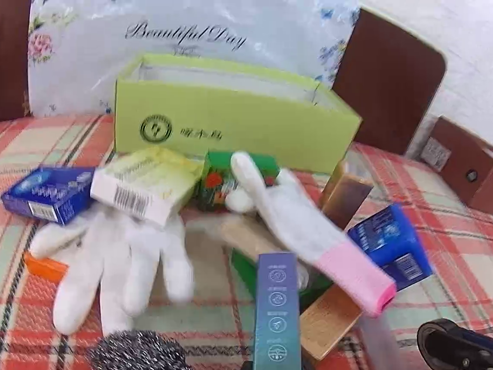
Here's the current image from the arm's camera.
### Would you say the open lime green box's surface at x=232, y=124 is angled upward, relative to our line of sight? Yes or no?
No.

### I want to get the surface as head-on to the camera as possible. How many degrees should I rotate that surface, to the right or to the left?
Turn it 5° left.

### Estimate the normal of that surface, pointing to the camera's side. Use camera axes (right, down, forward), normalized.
x=0.12, y=0.59, z=-0.79

